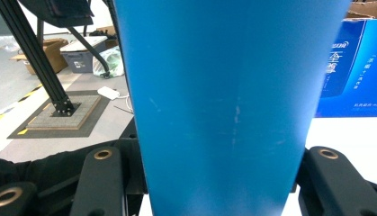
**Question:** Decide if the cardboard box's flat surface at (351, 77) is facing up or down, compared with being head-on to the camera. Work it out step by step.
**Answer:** Normal (right, down, forward): x=-0.06, y=0.62, z=-0.78
Result: down

